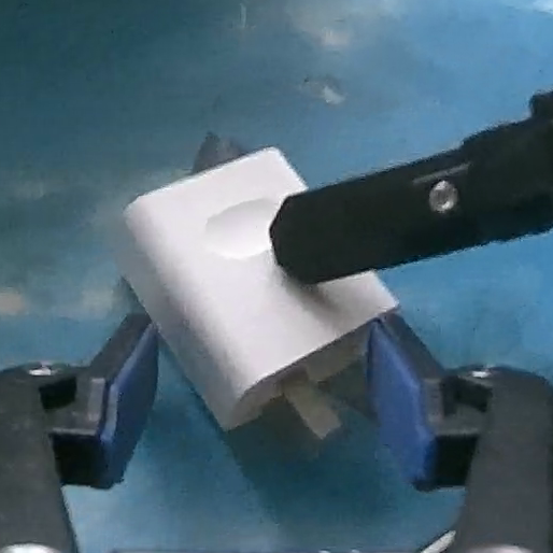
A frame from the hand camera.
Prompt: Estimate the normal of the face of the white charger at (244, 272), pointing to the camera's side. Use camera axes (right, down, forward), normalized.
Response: [0.14, -0.45, -0.88]

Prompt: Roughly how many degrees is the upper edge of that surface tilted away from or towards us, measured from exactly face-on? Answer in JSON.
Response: {"direction": "away", "degrees": 27}

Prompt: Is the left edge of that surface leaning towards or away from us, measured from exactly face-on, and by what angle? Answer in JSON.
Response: {"direction": "towards", "degrees": 7}

